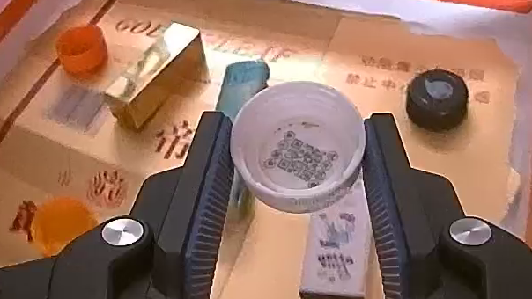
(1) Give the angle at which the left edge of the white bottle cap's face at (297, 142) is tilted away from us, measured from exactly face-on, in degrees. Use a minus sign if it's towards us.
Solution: 4
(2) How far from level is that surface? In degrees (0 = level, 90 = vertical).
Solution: 27°
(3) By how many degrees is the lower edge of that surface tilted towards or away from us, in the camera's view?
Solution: 8° towards
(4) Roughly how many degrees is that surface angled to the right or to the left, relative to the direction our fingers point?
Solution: 5° left
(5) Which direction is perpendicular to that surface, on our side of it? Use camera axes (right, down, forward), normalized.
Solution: x=-0.13, y=-0.13, z=-0.98
